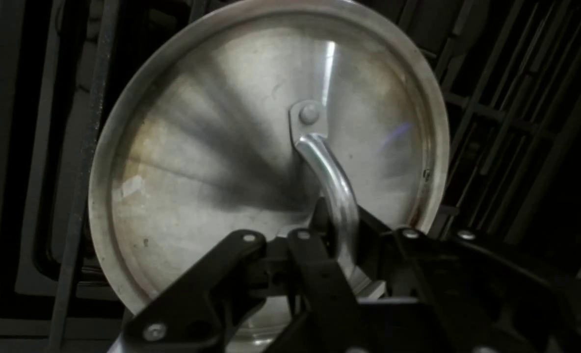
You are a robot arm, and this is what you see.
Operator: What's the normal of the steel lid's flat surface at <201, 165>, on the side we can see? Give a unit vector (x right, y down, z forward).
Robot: [0.16, 0.25, -0.95]
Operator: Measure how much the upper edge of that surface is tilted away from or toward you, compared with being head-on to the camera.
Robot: 13 degrees toward me
